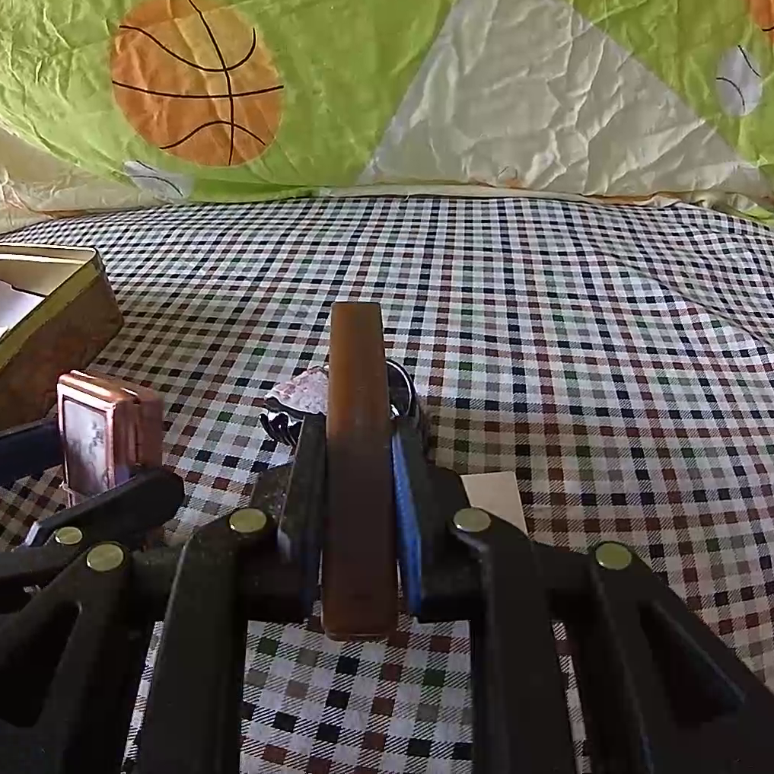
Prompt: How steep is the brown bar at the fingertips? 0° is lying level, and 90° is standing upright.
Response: 6 degrees.

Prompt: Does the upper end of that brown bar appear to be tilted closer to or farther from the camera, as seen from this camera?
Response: Farther.

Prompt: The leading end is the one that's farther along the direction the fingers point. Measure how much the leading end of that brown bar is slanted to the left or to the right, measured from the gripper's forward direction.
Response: 0 degrees.

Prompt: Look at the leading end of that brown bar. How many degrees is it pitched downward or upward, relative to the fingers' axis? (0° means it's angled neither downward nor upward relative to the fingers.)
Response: Up by 26 degrees.

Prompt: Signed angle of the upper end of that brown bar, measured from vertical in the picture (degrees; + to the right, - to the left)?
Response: -1

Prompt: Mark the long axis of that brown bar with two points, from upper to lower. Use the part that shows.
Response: (355, 302) and (359, 639)

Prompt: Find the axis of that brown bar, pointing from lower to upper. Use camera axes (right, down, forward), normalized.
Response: [-0.06, -0.77, 0.63]

